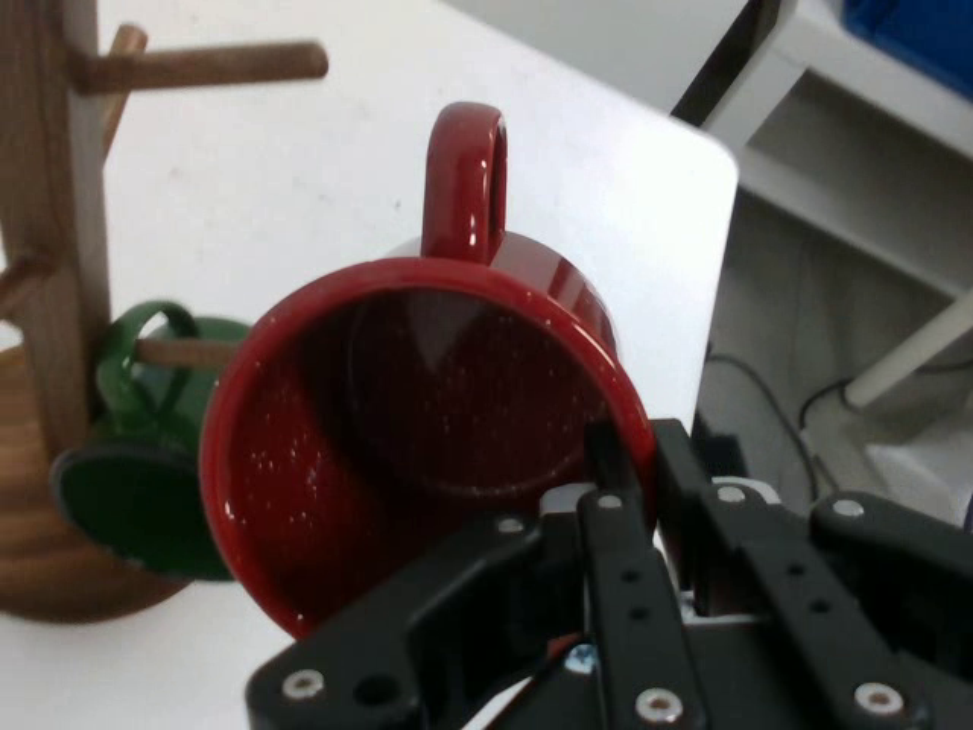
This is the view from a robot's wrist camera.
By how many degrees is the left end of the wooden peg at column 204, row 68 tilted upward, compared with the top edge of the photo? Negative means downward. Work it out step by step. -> Ends: left column 74, row 78; right column 327, row 59
Result: -4
